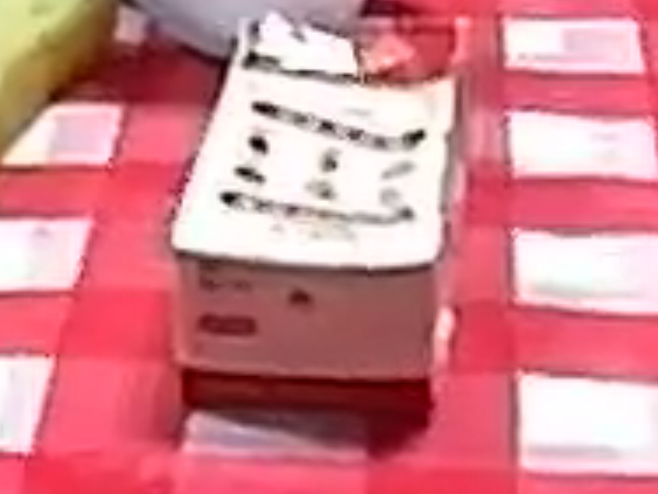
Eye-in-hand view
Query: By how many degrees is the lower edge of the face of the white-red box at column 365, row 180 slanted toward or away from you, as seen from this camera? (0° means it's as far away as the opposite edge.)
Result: 62 degrees toward
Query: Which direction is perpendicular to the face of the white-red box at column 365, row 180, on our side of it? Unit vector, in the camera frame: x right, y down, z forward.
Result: (0.05, -0.87, -0.50)
